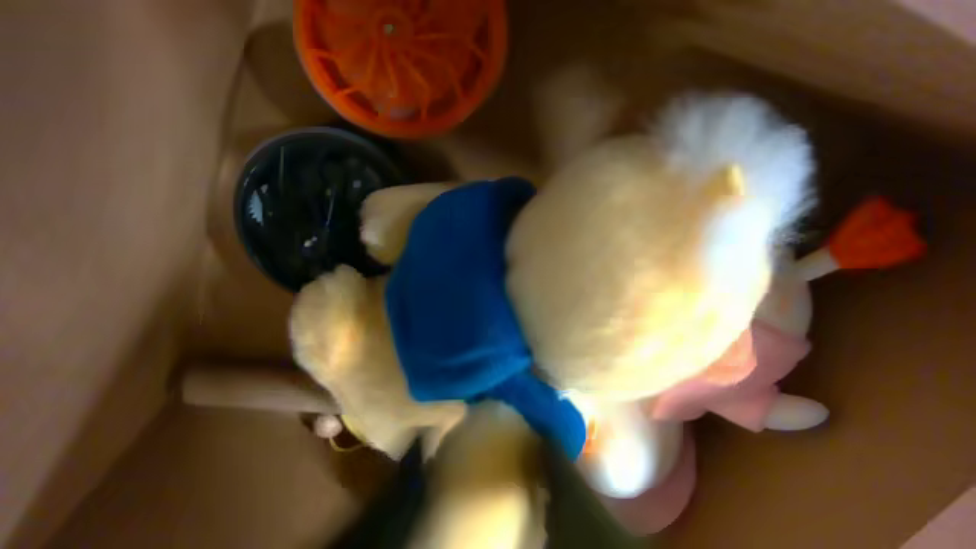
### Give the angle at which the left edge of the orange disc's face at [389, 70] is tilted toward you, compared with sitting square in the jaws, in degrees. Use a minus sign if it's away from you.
4

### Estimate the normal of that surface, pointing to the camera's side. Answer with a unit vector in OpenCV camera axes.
x=0.06, y=0.38, z=-0.92

